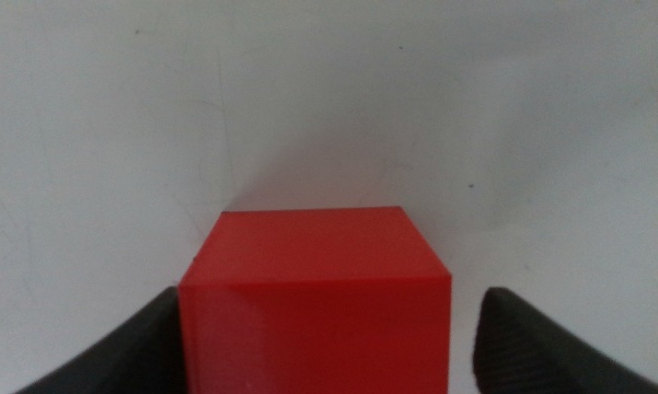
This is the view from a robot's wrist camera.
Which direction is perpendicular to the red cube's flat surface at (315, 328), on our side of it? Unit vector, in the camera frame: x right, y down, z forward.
(0.10, 0.23, -0.97)
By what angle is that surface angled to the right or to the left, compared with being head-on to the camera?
right by 4 degrees
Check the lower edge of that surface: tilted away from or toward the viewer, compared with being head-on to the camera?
away
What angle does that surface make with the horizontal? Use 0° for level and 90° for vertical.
1 degree
